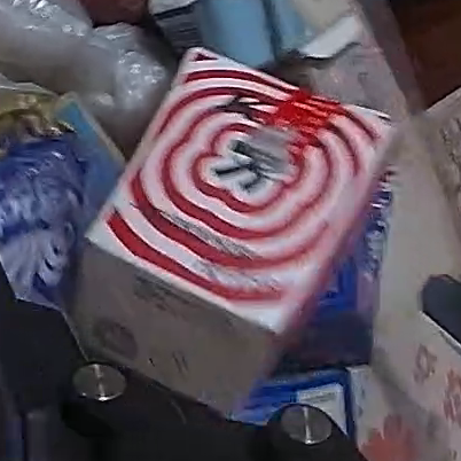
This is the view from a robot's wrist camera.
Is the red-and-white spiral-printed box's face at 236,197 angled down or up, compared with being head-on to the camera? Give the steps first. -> Normal (right, down, forward): [0.15, -0.59, -0.79]
Result: up
